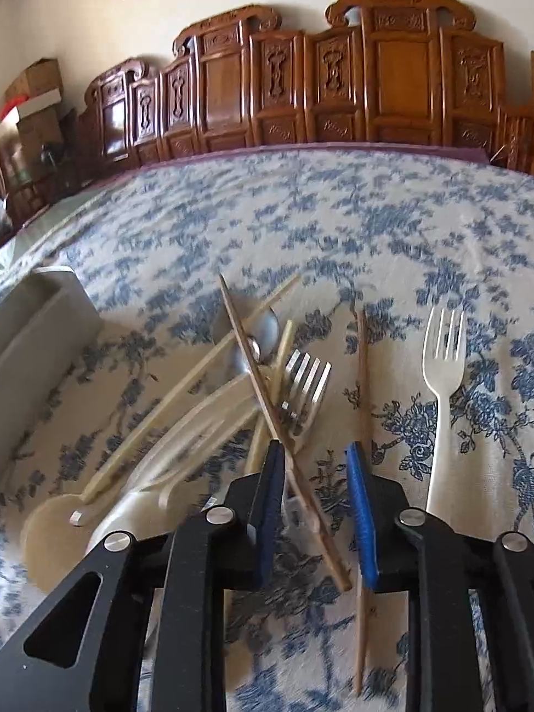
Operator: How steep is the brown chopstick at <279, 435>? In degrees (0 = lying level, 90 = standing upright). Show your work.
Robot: Ends: upper <218, 275>; lower <348, 590>
Axis, lower to upper (right, down, forward): x=-0.30, y=-0.69, z=0.65
Up: x=-0.20, y=-0.67, z=-0.72
Result: 3 degrees
